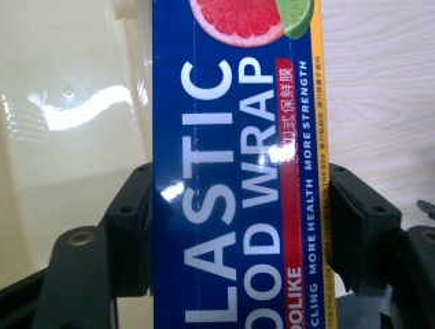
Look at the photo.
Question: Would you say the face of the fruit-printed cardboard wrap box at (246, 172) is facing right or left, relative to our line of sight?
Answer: right

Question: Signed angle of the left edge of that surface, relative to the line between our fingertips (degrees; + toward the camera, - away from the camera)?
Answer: 3

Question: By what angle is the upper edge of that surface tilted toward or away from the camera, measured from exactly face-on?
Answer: away by 3 deg

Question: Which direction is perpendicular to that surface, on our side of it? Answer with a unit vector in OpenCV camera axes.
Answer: (0.09, -0.08, -0.99)

